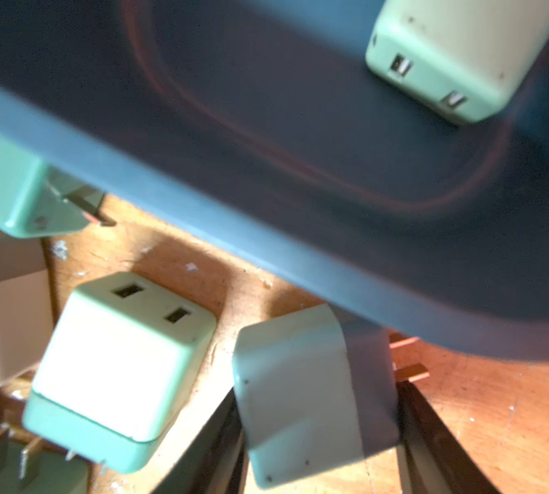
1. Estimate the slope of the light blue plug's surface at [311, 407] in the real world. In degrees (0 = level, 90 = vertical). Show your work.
Normal (right, down, forward): [-0.08, 0.02, -1.00]
Up: [-0.20, 0.18, -0.96]
Result: 11°
